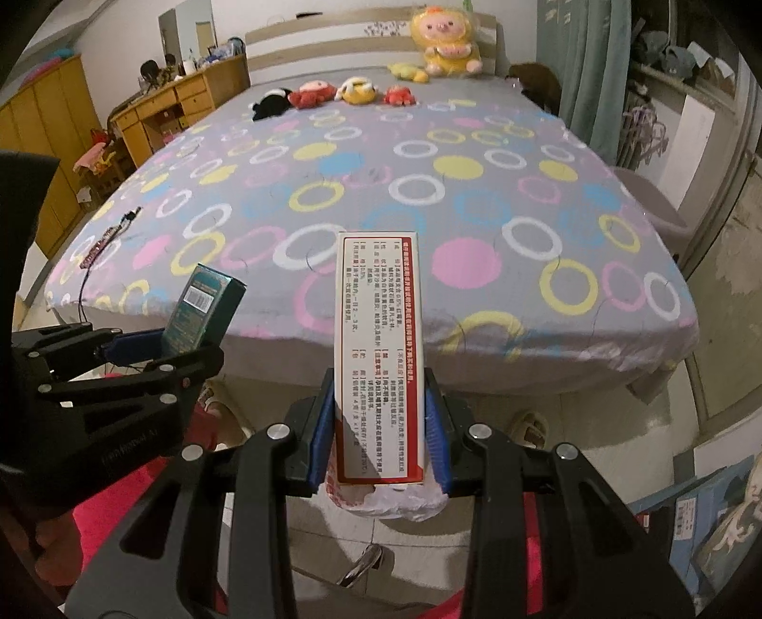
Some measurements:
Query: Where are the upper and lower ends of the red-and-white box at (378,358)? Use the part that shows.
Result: (377,231) and (379,484)
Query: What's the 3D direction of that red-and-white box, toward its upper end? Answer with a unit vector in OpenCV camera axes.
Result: [-0.01, -0.98, 0.21]
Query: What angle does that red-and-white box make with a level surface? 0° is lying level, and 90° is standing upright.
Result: 23°
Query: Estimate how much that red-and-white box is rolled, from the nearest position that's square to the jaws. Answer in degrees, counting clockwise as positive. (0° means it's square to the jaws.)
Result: -1
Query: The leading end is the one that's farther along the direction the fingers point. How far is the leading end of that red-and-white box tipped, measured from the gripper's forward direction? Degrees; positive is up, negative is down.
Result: 62
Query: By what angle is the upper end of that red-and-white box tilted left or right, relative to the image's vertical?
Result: 1° left
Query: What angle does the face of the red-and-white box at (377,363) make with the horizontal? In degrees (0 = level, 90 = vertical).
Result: 24°
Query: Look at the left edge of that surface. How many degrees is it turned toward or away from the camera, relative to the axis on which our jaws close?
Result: 1° toward the camera
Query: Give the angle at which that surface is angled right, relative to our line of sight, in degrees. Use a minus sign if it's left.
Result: 1
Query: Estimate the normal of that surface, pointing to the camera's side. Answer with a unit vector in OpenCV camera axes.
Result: [0.03, -0.21, -0.98]
